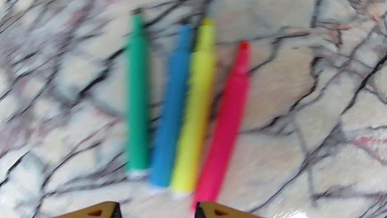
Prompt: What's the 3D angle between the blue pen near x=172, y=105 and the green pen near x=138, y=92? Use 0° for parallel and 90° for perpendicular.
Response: 12°

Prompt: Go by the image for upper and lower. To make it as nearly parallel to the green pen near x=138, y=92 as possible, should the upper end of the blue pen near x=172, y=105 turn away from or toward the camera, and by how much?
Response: turn it away from the camera by 3°

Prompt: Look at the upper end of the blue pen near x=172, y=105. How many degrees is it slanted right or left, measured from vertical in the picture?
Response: right by 10°

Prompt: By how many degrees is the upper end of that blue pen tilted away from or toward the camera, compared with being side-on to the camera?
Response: away by 2°

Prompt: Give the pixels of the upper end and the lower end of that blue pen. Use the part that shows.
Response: x=186, y=22 and x=157, y=186

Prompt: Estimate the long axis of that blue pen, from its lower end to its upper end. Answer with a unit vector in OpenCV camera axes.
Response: [0.16, -0.99, 0.04]

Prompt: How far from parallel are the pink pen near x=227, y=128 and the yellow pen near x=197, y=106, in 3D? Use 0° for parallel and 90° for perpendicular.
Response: 7°

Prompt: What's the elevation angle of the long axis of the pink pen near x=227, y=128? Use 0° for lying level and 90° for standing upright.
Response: 1°

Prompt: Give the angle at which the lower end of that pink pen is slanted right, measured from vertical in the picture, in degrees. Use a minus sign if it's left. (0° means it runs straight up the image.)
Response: -15

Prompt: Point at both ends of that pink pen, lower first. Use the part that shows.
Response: x=200, y=211 and x=246, y=41

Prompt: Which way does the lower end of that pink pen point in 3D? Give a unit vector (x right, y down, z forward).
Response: [-0.25, 0.97, -0.02]

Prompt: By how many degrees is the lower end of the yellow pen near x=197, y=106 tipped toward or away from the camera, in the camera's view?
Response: toward by 4°

